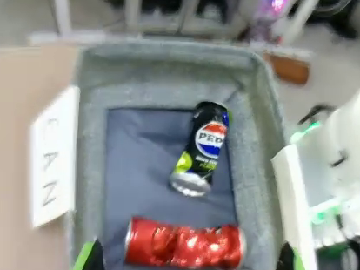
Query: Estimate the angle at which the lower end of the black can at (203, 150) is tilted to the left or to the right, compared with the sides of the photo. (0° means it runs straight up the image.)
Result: left by 18°
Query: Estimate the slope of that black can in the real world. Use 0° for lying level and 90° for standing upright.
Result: 2°
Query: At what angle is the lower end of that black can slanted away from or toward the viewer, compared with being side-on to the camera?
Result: toward by 28°
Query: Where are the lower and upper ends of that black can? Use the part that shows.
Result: (188, 196) and (217, 103)
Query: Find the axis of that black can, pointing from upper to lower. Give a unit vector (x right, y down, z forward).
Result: (-0.30, 0.83, -0.47)
